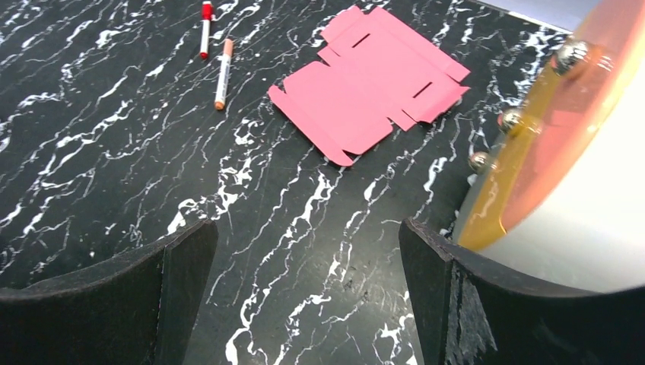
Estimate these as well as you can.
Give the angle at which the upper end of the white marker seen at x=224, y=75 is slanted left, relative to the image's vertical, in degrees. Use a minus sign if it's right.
-9
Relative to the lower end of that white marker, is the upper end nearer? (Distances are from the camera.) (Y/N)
N
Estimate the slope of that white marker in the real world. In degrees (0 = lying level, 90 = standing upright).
1°
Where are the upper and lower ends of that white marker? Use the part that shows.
x=229, y=39 and x=218, y=110
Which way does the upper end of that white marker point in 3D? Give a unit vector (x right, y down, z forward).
[0.00, -0.92, 0.40]
